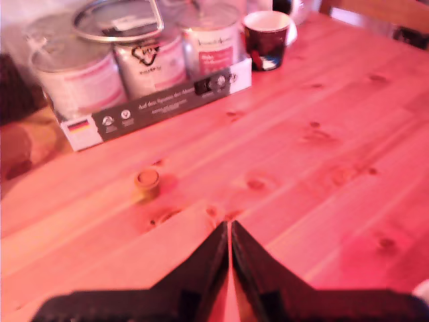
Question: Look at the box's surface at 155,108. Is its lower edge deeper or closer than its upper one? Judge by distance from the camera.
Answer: Deeper

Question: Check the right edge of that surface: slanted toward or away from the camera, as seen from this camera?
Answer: Away from the camera

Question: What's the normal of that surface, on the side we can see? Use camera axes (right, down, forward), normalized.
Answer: (0.49, 0.62, -0.61)

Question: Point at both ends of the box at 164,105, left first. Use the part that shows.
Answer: 67,141 and 254,71

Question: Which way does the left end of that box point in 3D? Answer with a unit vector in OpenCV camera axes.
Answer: (-0.87, 0.40, -0.30)

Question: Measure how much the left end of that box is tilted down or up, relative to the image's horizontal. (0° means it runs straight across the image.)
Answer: Down by 20 degrees

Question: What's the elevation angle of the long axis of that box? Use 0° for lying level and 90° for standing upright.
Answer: 1 degree

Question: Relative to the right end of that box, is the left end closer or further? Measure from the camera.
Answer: Closer

